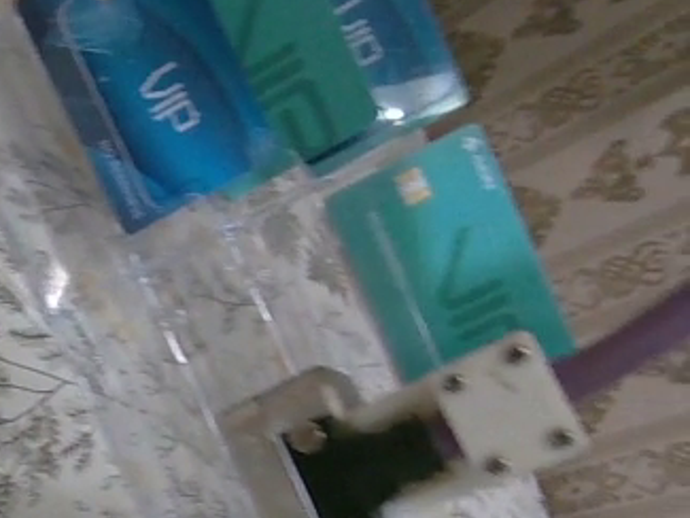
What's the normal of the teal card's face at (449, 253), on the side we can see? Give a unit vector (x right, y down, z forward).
[0.24, -0.15, -0.96]
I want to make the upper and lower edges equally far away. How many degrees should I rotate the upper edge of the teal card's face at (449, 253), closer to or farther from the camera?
Turn it 9° closer to the camera.
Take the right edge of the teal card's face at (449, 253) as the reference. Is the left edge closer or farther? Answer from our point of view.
Closer.
